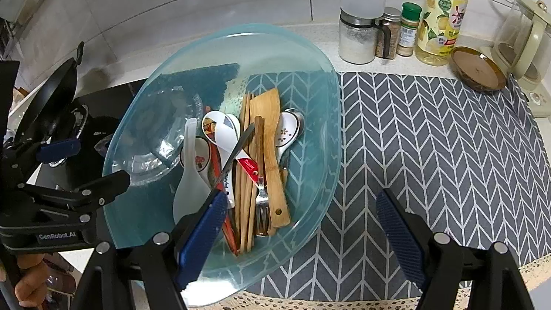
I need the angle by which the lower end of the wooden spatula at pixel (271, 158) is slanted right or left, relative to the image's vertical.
6° right
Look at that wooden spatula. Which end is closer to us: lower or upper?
lower
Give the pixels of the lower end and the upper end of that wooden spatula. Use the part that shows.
(280, 227) and (265, 89)
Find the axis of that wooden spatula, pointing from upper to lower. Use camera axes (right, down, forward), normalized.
(0.10, 0.88, -0.47)
